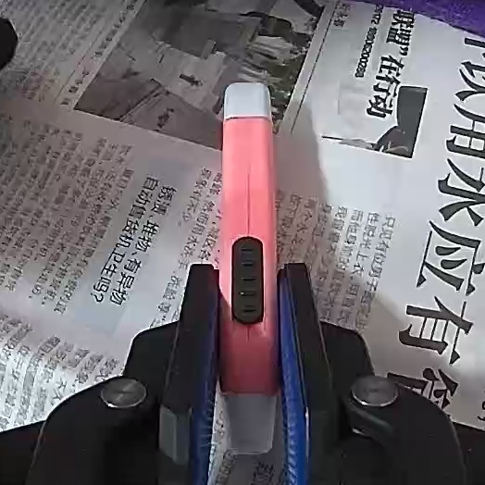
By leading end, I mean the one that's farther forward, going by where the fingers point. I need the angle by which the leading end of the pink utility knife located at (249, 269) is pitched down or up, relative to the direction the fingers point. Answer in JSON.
{"direction": "up", "degrees": 42}
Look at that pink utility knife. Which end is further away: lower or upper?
The upper end
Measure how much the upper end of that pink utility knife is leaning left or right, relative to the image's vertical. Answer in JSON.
{"direction": "left", "degrees": 1}
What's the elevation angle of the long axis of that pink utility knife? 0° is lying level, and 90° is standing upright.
0°
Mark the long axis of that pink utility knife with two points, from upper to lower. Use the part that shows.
(247, 83) and (250, 454)
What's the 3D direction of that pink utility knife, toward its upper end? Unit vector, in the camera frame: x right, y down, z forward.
x=0.00, y=-0.92, z=0.38
